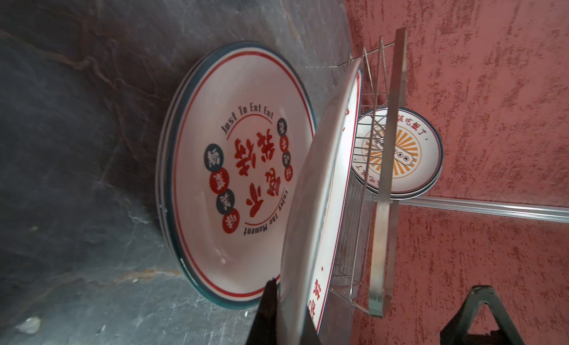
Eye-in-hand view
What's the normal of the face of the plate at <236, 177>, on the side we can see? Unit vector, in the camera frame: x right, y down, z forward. [0.85, 0.06, -0.52]
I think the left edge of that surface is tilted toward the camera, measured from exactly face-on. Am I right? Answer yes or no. Yes
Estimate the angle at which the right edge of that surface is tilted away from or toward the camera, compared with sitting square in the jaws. 57° away
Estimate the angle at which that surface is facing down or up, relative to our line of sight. 6° down
